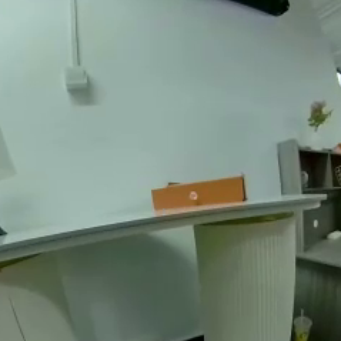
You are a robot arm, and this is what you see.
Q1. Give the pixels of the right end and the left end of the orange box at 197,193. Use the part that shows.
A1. 244,188 and 152,200

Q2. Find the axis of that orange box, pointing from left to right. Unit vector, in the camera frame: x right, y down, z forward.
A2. [0.94, -0.17, -0.30]

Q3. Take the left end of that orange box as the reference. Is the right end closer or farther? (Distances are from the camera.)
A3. Closer.

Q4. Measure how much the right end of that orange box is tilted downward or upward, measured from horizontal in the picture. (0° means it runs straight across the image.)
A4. Up by 7°.

